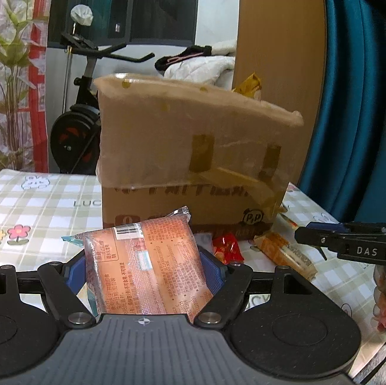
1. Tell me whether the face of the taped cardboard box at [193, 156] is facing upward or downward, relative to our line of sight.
Downward
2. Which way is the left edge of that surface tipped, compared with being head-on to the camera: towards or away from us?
Towards us
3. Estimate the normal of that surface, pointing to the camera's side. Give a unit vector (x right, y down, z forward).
[0.27, 0.49, -0.83]
